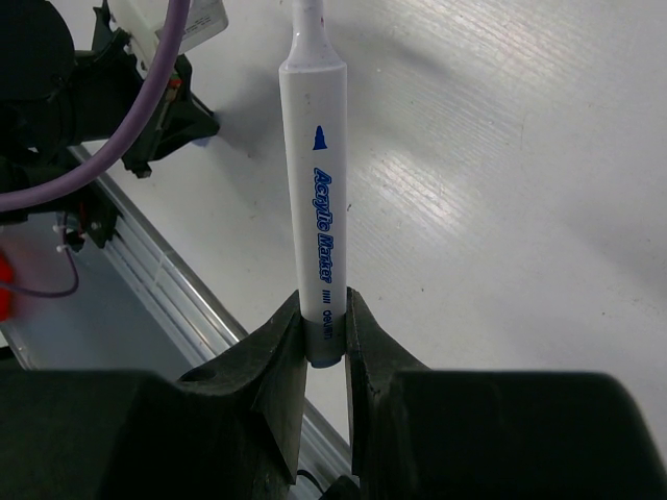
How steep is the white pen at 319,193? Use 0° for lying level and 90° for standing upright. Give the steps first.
Ends: lower 324,367; upper 313,0
Axis, upper to lower (right, down, forward): x=0.01, y=0.81, z=0.59
Up: x=-0.58, y=0.18, z=-0.79
Result: 19°.
